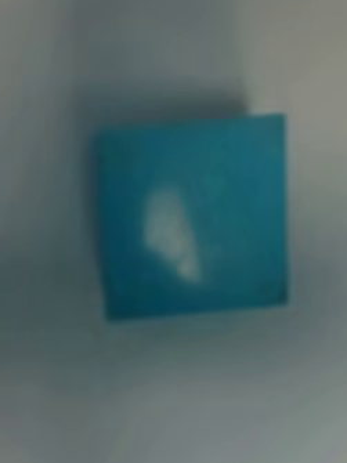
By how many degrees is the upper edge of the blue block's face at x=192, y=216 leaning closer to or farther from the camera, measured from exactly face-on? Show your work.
Normal (right, down, forward): x=-0.01, y=0.09, z=-1.00
Result: 4° closer to the camera
